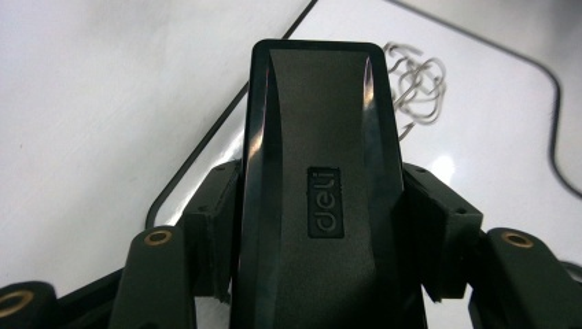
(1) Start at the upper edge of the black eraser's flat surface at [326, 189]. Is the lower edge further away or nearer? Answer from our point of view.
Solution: nearer
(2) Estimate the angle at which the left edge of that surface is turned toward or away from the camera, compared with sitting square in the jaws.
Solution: 2° toward the camera
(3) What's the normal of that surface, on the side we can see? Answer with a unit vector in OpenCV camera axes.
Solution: (0.04, -0.34, -0.94)
